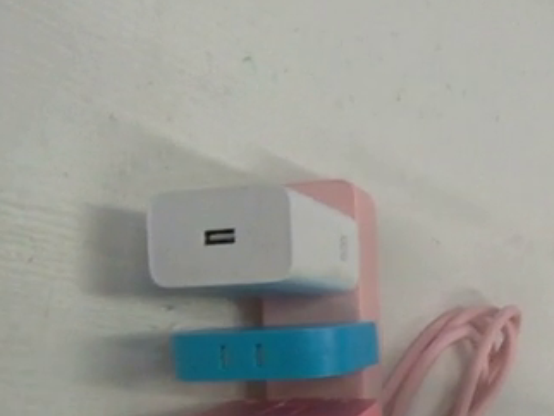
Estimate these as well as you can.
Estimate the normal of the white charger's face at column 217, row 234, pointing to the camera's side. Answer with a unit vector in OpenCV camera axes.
x=-0.40, y=-0.19, z=-0.90

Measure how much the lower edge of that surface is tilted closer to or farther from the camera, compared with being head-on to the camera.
9° closer to the camera

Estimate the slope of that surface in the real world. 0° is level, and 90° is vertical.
58°

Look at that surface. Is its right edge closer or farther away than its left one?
closer

